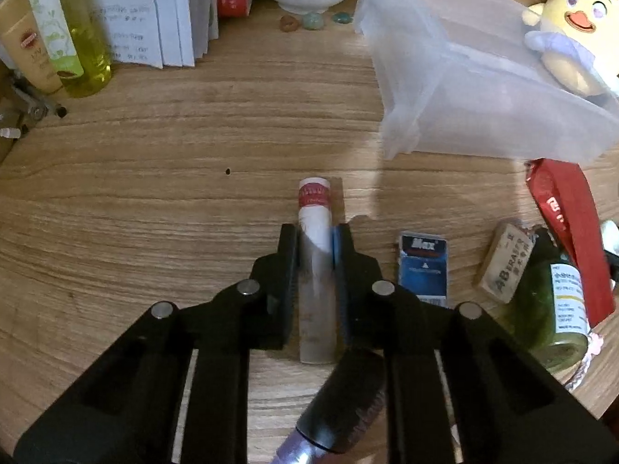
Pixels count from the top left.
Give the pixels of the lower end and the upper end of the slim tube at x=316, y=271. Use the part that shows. x=317, y=363 and x=315, y=177
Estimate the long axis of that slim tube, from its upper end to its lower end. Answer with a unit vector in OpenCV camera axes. x=0.00, y=0.95, z=-0.32
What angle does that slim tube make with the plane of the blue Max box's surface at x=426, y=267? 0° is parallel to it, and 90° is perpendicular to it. 0°.
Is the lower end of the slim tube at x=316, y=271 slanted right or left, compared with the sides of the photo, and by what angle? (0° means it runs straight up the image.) Right by 1°.
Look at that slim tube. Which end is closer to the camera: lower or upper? Lower.
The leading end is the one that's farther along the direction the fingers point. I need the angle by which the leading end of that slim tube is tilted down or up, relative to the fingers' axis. Up by 42°.
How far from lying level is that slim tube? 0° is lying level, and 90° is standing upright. 0°.
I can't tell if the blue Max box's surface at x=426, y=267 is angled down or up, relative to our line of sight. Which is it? Up.
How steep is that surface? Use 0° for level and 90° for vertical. 1°.
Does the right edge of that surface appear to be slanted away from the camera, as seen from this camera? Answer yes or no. Yes.
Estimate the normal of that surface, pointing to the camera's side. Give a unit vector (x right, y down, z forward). x=0.12, y=-0.32, z=-0.94
